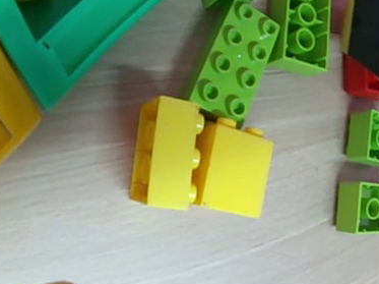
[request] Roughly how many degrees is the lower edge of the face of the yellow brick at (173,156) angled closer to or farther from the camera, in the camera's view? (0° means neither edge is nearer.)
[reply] 0°
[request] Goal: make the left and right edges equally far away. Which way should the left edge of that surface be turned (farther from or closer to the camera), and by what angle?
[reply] turn it farther from the camera by 18°
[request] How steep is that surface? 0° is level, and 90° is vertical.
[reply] 2°
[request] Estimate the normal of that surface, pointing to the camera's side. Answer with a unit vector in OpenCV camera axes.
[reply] x=0.35, y=-0.03, z=-0.94
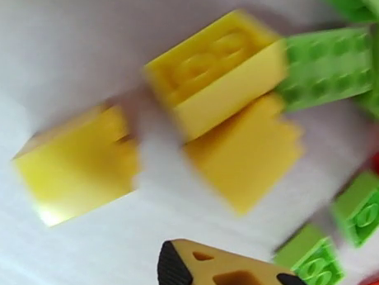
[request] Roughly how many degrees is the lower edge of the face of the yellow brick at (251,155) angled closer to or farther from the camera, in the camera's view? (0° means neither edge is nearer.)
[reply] farther from the camera by 19°
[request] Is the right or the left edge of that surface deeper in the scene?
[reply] the right edge
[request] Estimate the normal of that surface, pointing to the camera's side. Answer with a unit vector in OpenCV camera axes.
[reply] x=0.19, y=0.27, z=-0.94
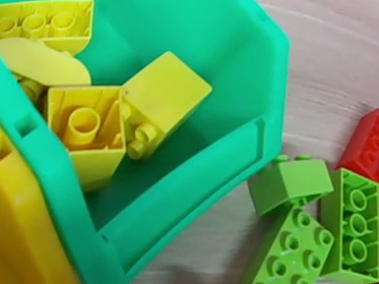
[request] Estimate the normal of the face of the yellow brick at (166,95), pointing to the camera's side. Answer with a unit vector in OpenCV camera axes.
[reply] x=0.38, y=-0.43, z=-0.82
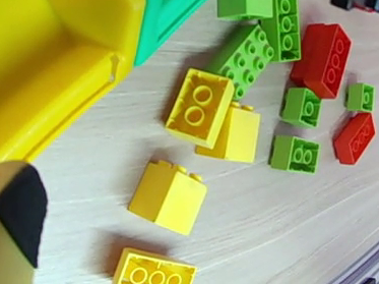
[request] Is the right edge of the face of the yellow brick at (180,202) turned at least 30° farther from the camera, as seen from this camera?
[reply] yes
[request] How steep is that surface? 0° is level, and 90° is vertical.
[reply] 0°
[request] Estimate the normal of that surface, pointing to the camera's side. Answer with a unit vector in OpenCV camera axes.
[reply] x=0.65, y=0.12, z=-0.75
